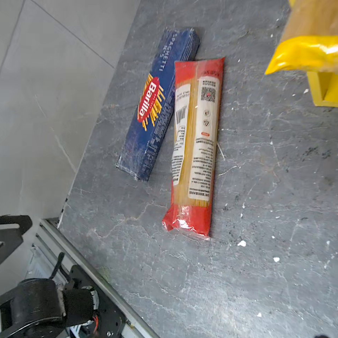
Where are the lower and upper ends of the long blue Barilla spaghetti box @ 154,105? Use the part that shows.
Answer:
133,178 and 179,19
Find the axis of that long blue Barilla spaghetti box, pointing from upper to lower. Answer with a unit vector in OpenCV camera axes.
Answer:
x=-0.31, y=0.95, z=-0.07
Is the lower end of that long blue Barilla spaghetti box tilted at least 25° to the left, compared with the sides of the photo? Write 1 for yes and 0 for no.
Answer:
0
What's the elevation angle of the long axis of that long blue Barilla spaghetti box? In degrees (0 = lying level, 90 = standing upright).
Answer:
2°.
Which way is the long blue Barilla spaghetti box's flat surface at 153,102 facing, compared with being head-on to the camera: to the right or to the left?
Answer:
To the left.
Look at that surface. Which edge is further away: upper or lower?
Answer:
The upper edge.
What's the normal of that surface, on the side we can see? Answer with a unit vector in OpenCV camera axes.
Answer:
x=-0.46, y=-0.22, z=-0.86
